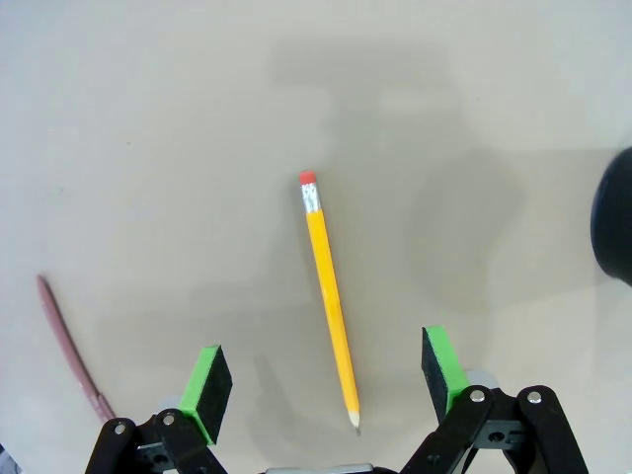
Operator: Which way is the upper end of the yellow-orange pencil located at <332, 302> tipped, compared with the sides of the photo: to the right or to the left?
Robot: To the left.
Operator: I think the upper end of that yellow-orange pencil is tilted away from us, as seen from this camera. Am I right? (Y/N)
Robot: N
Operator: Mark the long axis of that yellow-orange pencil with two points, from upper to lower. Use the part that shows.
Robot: <306, 171> and <357, 433>
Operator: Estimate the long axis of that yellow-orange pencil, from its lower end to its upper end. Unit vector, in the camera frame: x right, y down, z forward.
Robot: x=-0.19, y=-0.94, z=-0.28
